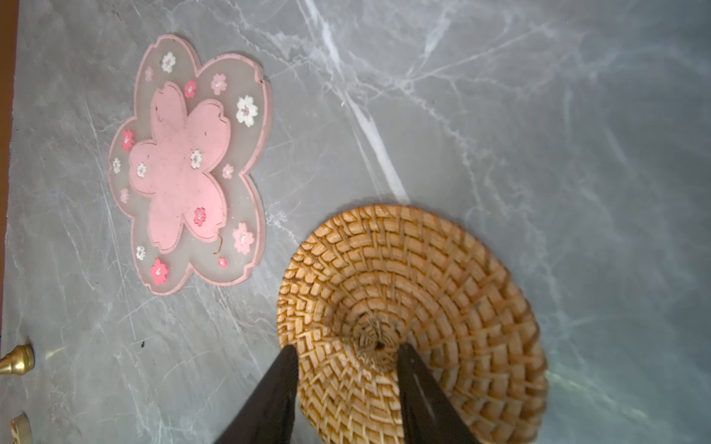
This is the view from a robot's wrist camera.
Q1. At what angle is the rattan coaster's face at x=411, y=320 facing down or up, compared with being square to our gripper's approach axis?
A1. 27° up

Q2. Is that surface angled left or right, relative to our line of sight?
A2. Left

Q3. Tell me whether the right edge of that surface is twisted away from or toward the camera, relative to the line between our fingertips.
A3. Toward the camera

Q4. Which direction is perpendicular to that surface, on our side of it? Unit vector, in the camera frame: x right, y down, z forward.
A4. (-0.38, 0.00, -0.93)

